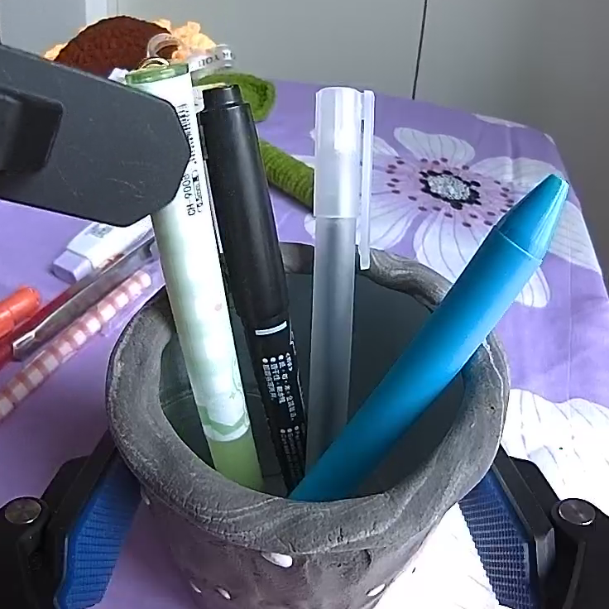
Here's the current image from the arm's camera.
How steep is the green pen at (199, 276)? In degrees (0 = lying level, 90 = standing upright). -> 74°.
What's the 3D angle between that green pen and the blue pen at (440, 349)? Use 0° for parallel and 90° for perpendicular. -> 32°.
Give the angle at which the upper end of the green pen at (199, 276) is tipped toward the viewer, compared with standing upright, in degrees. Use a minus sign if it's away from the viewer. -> -16
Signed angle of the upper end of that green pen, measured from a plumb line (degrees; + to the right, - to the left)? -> -3
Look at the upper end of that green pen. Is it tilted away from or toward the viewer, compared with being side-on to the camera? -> Toward the viewer.
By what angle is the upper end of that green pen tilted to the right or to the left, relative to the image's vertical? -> To the left by 7°.
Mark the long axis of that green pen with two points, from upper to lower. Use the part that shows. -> (179, 54) and (232, 496)
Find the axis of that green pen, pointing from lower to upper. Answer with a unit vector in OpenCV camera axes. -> (-0.04, -0.90, -0.43)
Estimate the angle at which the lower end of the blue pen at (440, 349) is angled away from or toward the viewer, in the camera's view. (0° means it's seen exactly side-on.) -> Away from the viewer by 21°.
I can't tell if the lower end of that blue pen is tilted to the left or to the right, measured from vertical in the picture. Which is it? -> To the left.
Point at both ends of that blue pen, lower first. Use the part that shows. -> (305, 510) and (559, 177)
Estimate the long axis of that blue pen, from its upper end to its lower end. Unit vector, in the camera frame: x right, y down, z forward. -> (-0.49, 0.78, 0.38)
